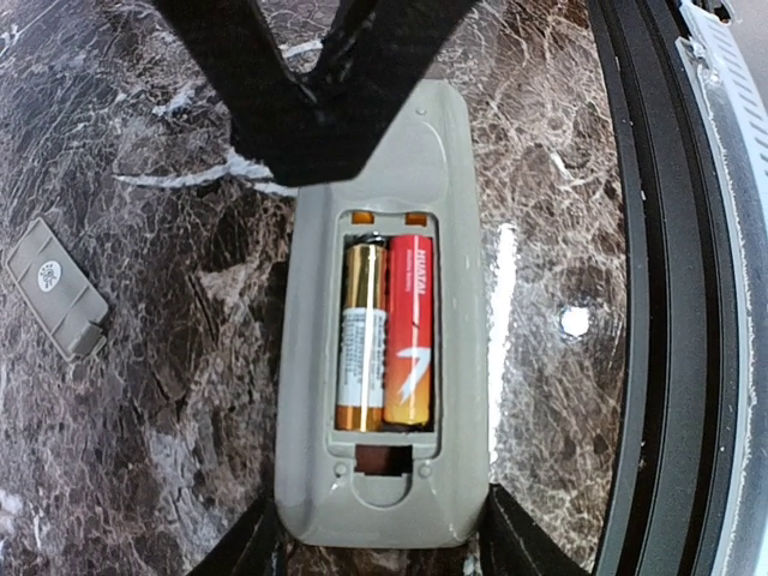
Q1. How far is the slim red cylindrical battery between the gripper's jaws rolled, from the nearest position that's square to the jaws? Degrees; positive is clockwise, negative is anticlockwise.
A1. 4

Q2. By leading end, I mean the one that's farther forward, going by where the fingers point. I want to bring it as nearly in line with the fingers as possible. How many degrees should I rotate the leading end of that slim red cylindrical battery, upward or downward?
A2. turn it 49° down

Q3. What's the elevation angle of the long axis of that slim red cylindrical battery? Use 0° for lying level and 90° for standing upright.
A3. 1°

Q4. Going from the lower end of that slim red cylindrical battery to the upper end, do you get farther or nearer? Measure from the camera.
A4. farther

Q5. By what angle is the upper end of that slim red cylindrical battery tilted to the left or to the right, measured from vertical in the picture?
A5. 1° right

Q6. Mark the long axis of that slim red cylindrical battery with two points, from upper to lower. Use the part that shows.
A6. <410, 235> and <408, 425>

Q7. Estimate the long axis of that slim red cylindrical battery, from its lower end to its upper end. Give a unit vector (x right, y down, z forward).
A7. (0.03, -0.96, 0.29)

